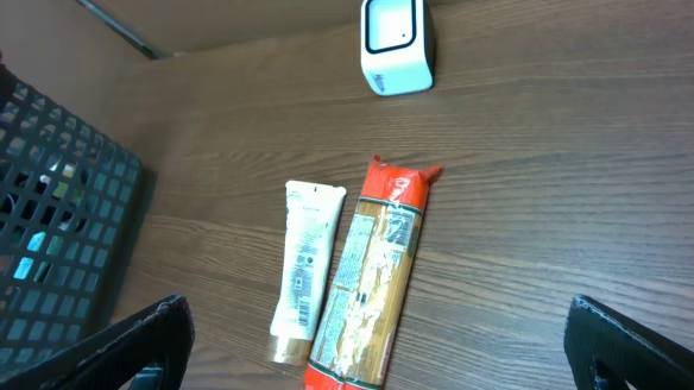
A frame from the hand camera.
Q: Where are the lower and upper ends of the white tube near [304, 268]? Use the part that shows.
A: [288, 363] and [319, 183]
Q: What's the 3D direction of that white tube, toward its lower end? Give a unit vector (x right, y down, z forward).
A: x=-0.12, y=0.92, z=-0.36
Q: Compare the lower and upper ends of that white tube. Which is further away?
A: the upper end
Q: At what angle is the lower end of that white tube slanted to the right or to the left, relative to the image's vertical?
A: 10° to the left
